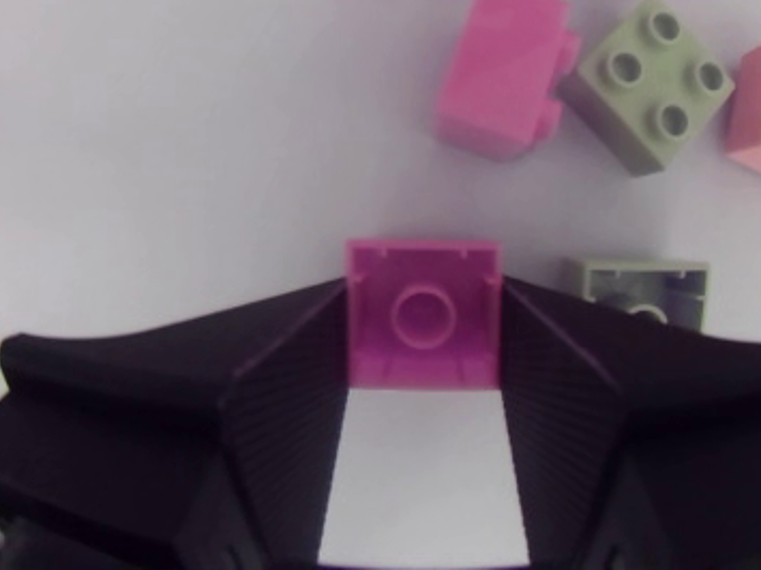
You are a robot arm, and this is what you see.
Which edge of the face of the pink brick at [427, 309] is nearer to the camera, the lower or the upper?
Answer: upper
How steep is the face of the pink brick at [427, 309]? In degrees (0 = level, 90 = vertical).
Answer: 2°
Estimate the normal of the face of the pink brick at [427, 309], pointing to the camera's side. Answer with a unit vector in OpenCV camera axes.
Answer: [-0.13, 0.17, -0.98]
